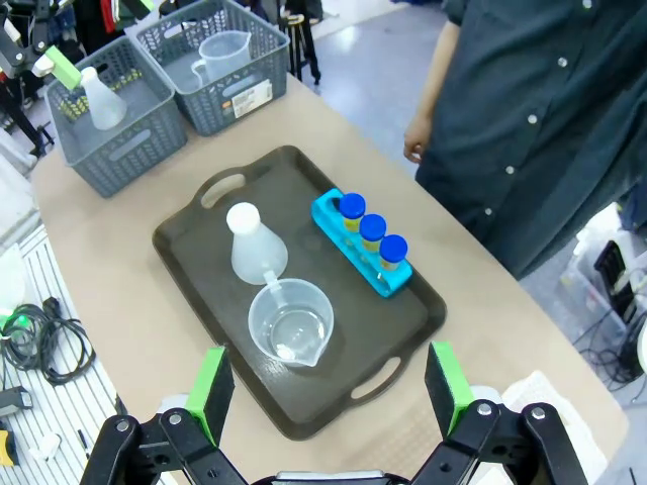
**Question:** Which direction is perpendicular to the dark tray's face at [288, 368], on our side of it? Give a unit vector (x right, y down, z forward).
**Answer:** (0.00, -0.41, -0.91)

